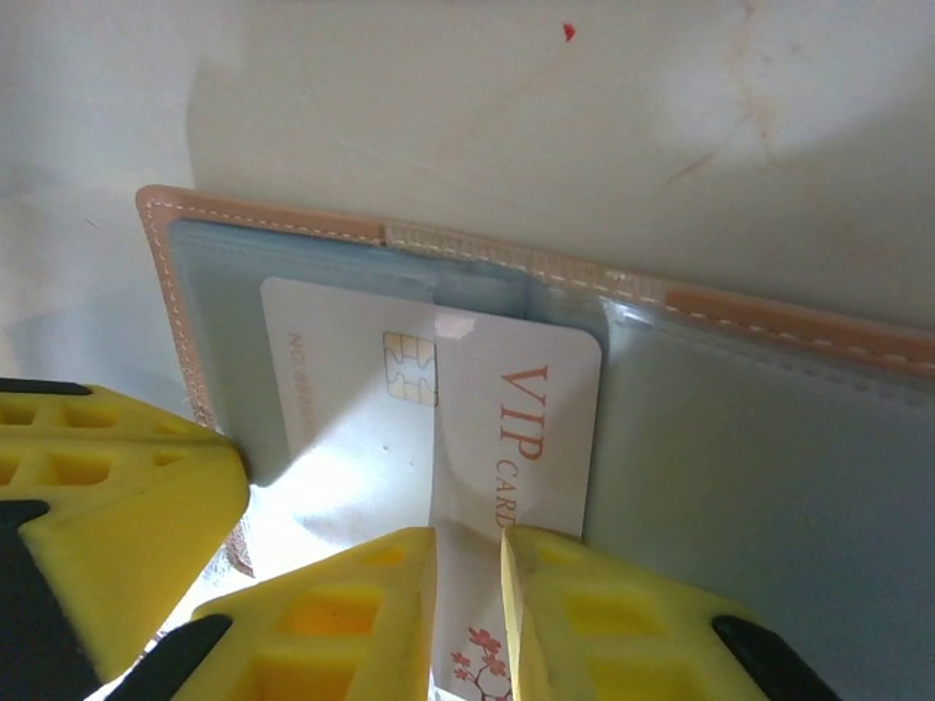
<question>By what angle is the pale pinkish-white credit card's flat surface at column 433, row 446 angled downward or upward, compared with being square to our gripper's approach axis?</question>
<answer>0 deg</answer>
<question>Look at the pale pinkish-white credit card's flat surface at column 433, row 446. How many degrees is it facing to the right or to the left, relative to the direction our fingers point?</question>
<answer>Left by 29 deg</answer>
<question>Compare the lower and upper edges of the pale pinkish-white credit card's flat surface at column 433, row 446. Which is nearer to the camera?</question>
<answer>Upper</answer>
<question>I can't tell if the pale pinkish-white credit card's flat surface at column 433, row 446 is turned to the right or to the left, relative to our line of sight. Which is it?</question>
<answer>Left</answer>
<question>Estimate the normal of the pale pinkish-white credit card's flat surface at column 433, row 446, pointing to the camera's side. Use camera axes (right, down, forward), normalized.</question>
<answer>[-0.49, 0.39, -0.78]</answer>
